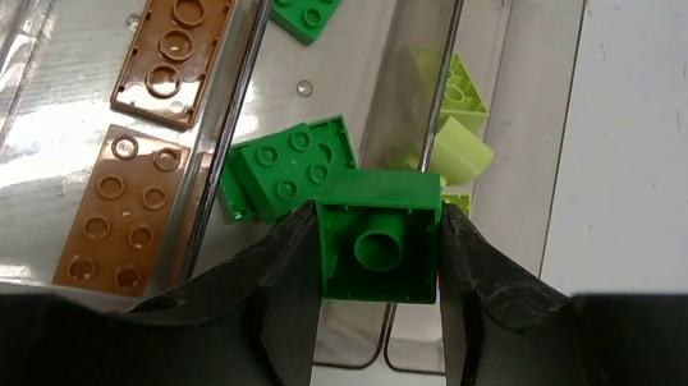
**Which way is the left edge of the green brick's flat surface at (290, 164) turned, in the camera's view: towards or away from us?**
towards

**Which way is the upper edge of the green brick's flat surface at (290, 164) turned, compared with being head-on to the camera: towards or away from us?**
away

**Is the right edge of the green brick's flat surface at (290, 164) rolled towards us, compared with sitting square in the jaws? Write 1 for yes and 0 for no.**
0

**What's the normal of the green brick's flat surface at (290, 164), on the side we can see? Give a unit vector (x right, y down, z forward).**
[0.37, -0.19, -0.91]

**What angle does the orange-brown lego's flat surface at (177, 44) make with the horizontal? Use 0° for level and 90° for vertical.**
1 deg

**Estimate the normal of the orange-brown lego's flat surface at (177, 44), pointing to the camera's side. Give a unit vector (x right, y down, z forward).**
[0.41, 0.03, -0.91]

